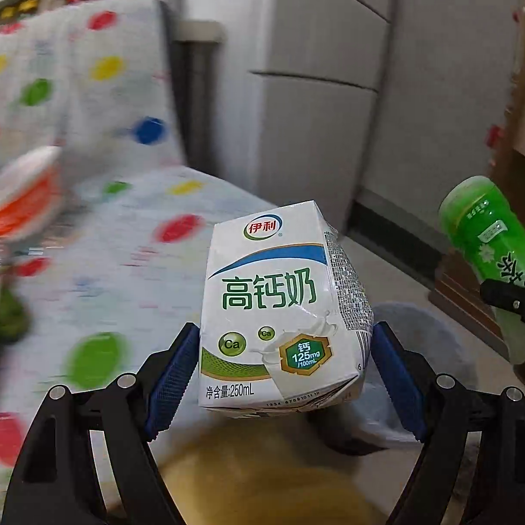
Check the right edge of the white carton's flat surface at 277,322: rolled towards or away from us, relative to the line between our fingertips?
towards
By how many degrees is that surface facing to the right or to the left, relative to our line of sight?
12 deg left
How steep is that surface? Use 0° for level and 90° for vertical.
19 deg
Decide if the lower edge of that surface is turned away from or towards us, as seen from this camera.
towards
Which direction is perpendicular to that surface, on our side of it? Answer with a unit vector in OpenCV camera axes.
x=-0.24, y=-0.57, z=-0.78
